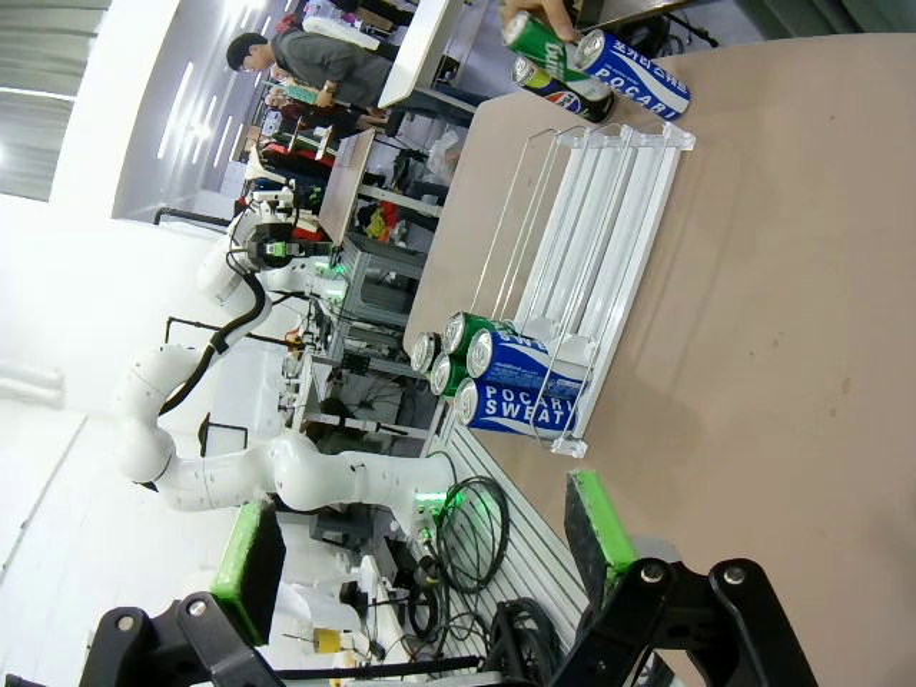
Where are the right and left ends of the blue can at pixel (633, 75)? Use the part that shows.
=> (686, 108) and (579, 44)
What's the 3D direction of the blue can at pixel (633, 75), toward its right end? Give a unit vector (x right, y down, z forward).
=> [0.90, 0.20, 0.39]
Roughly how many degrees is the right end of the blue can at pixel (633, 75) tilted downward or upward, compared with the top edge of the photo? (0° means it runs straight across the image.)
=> 31° down
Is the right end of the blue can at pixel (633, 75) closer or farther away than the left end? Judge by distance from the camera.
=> farther away
